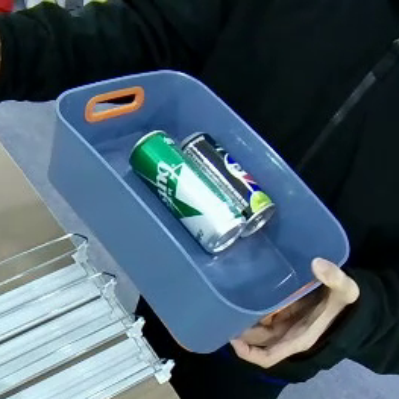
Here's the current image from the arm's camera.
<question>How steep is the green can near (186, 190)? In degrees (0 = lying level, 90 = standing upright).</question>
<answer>4°</answer>
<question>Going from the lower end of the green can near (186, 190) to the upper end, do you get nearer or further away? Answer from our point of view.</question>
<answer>Further away</answer>
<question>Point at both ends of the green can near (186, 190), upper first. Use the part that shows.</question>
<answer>(137, 141) and (233, 242)</answer>
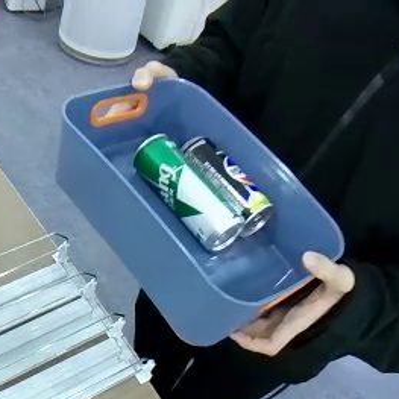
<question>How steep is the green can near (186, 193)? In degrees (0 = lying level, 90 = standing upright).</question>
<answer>3°</answer>
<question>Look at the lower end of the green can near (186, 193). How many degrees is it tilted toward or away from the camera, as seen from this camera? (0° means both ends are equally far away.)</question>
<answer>21° toward</answer>
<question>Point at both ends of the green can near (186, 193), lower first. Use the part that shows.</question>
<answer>(227, 246) and (143, 142)</answer>
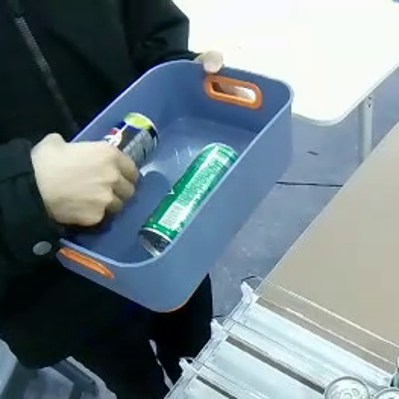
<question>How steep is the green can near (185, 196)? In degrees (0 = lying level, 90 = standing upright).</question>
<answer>1°</answer>
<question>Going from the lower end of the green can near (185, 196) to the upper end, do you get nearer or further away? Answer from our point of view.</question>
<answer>Further away</answer>
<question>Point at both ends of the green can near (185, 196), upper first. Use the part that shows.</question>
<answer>(227, 144) and (145, 249)</answer>
